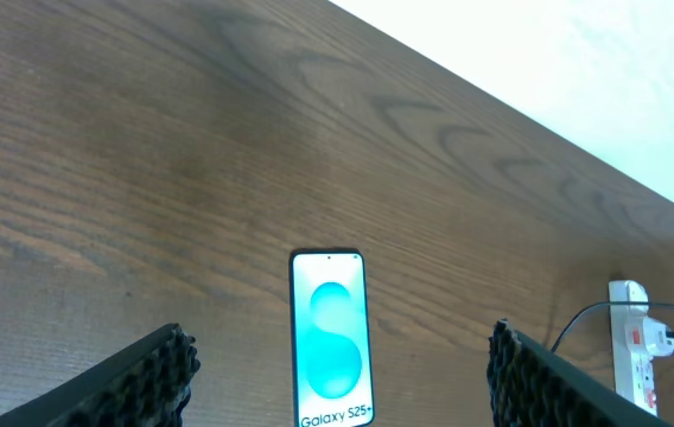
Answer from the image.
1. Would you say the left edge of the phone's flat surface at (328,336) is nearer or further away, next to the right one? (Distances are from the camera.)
nearer
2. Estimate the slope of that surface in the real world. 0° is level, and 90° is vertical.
2°
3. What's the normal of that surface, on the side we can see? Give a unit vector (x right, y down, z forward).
[0.42, -0.22, -0.88]
